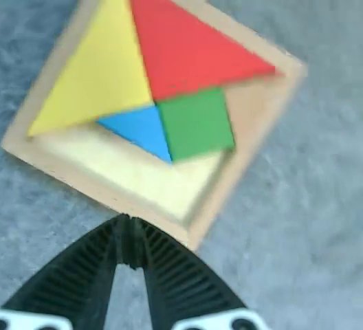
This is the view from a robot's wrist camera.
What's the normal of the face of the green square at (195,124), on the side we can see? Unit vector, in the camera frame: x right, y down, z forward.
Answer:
(0.16, 0.06, -0.99)
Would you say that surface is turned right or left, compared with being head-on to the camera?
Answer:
Right.
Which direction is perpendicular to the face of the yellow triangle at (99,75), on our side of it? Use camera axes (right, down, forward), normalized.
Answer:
(0.13, 0.05, -0.99)
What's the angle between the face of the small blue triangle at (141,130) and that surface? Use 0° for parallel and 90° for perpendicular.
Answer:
0°.
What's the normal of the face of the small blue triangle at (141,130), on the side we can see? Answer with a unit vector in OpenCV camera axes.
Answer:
(0.13, 0.05, -0.99)
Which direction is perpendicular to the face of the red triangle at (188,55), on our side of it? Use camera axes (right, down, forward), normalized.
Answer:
(0.16, 0.04, -0.99)
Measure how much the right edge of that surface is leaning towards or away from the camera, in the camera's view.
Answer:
11° away.
